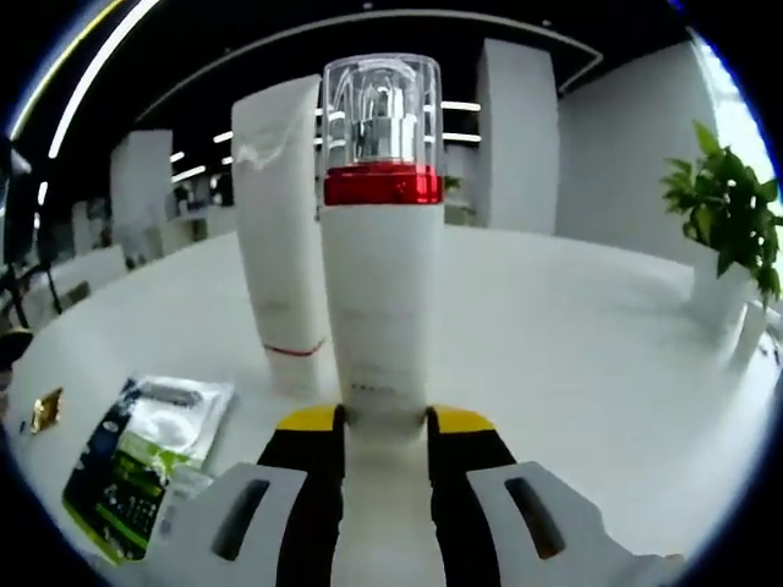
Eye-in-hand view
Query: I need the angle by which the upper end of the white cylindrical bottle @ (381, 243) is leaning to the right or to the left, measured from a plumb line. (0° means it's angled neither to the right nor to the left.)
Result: 1° to the left
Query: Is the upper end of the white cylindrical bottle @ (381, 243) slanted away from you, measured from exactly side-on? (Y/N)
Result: N
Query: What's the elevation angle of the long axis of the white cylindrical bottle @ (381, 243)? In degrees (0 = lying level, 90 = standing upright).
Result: 85°
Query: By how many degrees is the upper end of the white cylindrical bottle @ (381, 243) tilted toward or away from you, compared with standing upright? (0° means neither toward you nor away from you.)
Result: 4° away from me
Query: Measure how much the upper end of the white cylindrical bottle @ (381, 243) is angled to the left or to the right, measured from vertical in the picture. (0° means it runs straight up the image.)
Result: 2° to the left
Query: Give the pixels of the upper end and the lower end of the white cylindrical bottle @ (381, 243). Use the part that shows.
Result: (375, 54) and (388, 435)
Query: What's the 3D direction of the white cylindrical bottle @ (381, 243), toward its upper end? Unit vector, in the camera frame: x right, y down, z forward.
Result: (-0.02, -0.94, -0.33)
